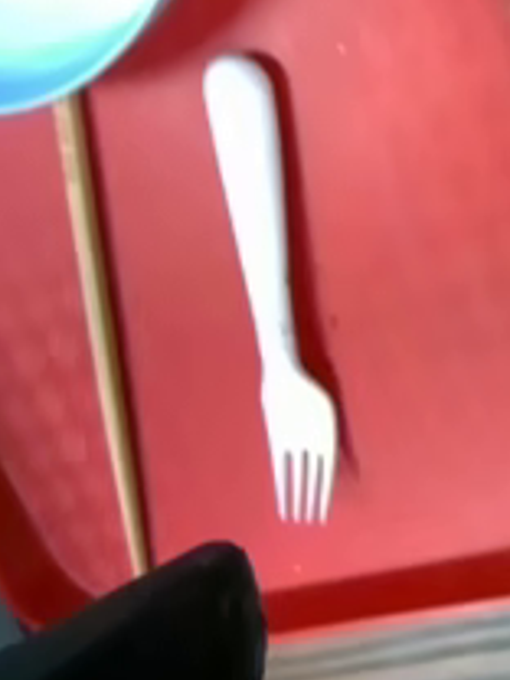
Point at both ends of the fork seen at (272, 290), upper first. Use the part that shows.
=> (230, 56) and (315, 524)
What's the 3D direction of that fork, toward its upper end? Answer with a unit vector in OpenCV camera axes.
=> [-0.18, -0.91, -0.38]
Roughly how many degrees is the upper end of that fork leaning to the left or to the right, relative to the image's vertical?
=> 10 deg left
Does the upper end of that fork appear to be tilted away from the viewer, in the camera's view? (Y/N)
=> N
